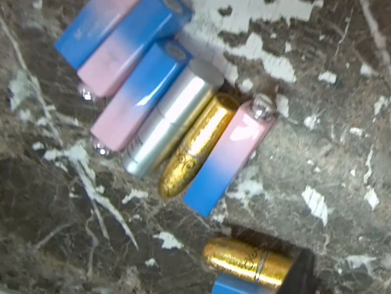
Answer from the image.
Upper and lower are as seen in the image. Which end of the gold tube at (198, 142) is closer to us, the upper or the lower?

The upper end.

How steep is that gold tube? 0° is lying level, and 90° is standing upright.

2°.

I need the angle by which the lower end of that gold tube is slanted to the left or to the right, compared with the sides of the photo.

To the left by 33°.

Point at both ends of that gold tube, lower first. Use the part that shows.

(163, 197) and (229, 95)

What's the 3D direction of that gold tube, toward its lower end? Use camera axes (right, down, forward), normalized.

x=-0.43, y=0.72, z=0.55

